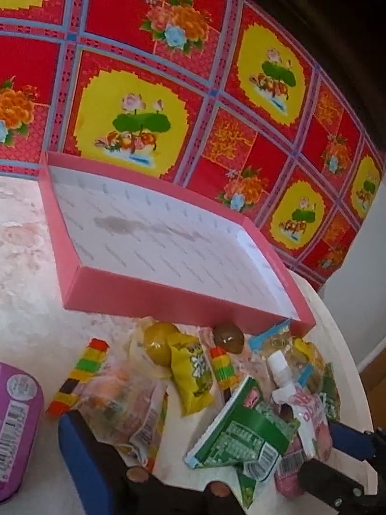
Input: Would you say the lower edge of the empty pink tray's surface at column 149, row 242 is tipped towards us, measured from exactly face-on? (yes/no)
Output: Yes.
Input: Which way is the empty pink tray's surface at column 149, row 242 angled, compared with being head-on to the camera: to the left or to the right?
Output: To the right.
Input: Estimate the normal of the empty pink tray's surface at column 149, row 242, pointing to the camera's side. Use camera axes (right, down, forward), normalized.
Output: x=0.53, y=-0.73, z=-0.43
